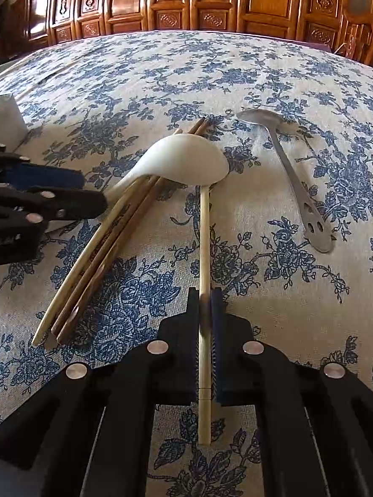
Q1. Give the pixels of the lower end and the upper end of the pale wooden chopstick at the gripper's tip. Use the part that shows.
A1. (205, 445) and (204, 186)

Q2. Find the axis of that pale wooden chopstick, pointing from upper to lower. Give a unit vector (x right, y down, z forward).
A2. x=-0.03, y=0.86, z=-0.50

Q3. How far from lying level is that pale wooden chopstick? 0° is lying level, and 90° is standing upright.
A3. 1 degree

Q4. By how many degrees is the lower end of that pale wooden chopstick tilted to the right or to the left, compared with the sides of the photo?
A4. 0 degrees

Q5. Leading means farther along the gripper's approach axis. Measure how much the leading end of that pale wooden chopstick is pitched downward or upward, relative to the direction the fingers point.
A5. 42 degrees up

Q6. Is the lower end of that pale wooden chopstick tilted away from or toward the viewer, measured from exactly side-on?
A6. toward

